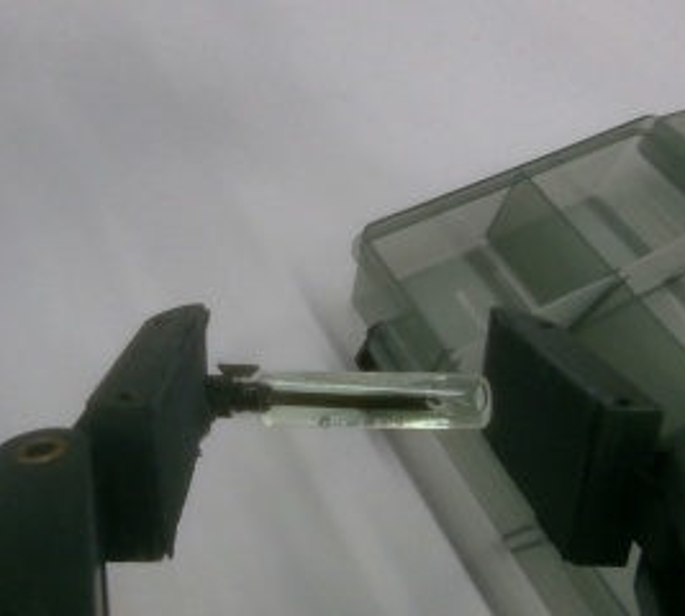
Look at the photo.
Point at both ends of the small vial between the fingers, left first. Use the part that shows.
(220,400) and (489,400)
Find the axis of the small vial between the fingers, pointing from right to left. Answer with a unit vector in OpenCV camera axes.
(-1.00, 0.01, -0.06)
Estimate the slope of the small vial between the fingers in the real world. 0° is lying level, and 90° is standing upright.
4°
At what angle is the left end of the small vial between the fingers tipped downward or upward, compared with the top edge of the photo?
0°
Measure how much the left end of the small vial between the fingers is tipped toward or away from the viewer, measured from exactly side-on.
Toward the viewer by 4°
